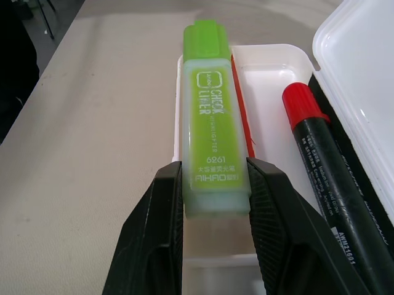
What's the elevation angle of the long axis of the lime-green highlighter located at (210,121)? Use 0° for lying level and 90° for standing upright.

3 deg

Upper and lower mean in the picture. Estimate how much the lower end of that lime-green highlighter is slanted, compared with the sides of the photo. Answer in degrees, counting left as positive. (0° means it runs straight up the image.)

-4

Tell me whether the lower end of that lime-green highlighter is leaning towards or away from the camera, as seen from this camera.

towards

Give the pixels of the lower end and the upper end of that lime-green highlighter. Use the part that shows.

(216,216) and (203,20)

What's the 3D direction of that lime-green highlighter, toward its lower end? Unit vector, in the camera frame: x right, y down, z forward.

[0.02, 0.86, -0.51]

